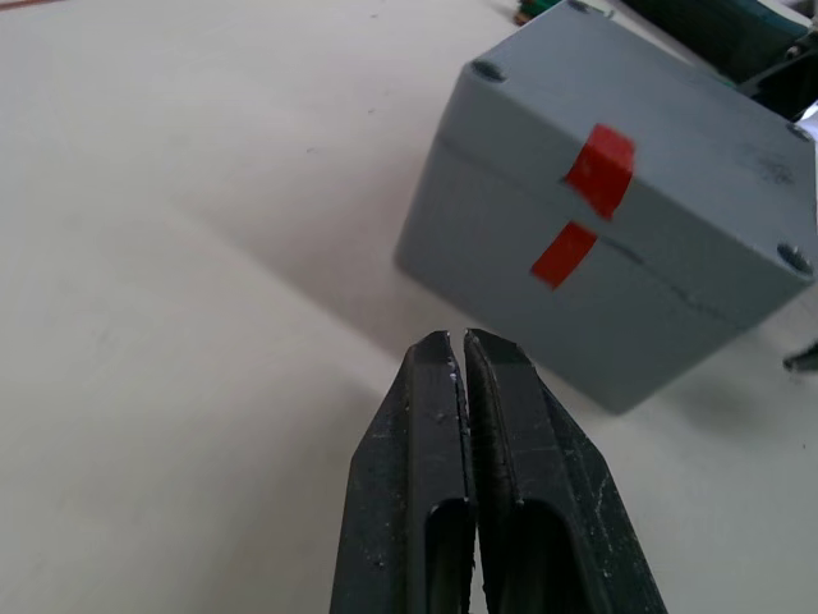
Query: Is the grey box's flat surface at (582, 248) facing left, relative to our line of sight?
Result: Yep
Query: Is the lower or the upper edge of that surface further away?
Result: The lower edge
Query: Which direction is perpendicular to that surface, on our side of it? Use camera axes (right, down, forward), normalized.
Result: (-0.45, 0.59, -0.67)
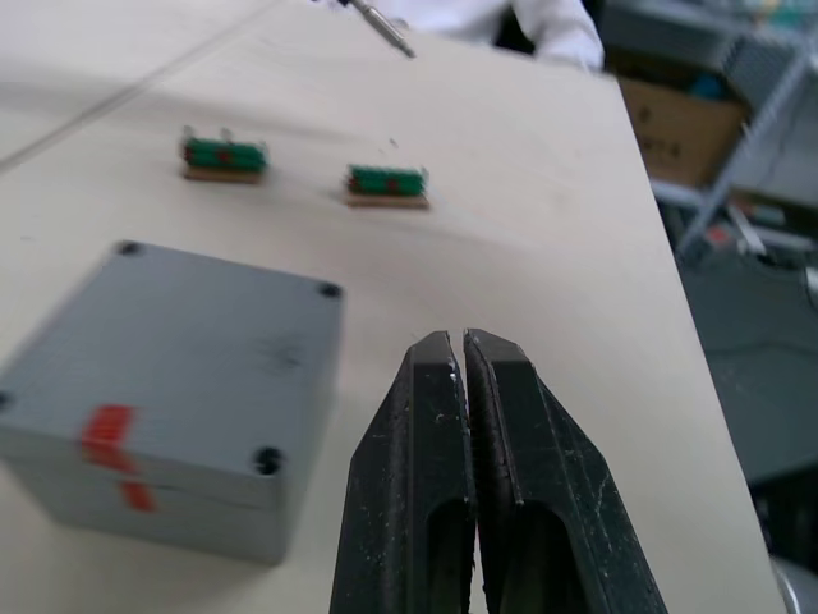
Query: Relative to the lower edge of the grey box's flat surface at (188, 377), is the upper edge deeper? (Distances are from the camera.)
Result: Yep
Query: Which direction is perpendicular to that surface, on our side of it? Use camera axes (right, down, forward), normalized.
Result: (0.17, -0.73, -0.66)
